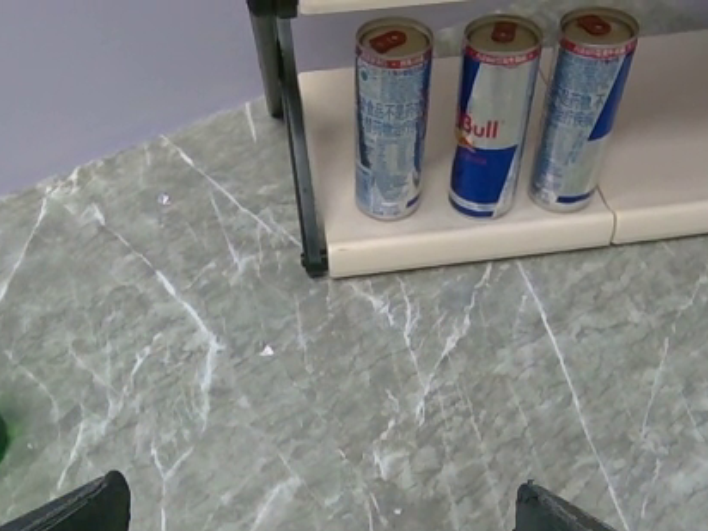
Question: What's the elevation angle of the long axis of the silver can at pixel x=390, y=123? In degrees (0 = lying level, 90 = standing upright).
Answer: 87°.

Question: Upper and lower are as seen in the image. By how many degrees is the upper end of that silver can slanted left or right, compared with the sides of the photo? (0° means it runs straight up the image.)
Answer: Right by 2°.

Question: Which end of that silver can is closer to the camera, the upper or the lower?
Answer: Upper.

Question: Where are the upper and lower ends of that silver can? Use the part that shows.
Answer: x=394, y=17 and x=387, y=219

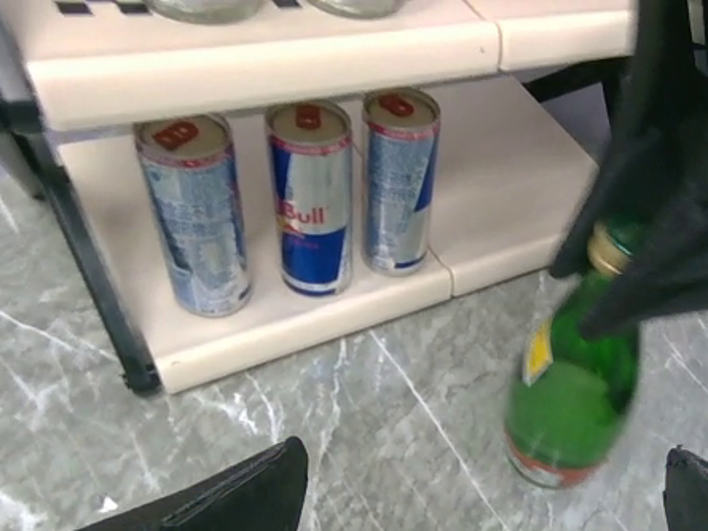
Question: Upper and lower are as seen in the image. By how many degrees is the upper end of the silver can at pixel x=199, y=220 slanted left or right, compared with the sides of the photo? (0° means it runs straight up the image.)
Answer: Left by 10°.

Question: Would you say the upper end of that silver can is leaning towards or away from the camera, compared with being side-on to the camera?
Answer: Towards.

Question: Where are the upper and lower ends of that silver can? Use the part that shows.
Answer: x=181, y=115 and x=217, y=316

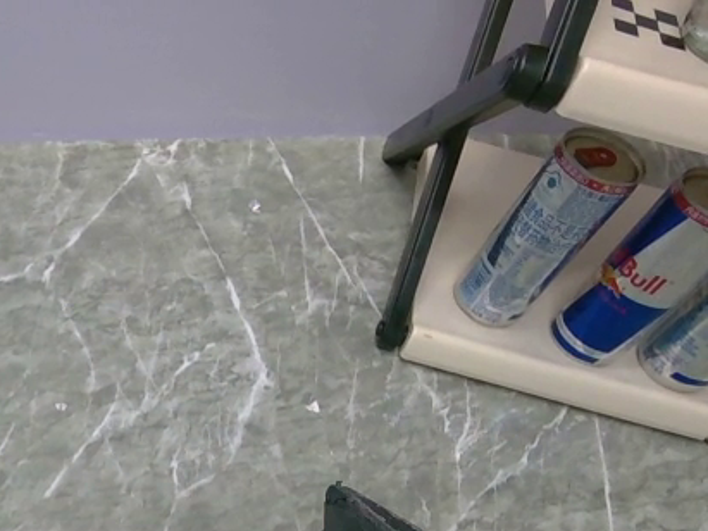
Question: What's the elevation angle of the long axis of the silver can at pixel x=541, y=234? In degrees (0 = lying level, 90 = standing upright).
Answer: 86°.

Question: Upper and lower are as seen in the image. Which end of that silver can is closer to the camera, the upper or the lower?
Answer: Upper.

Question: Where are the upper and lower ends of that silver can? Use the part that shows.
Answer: x=621, y=139 and x=471, y=317

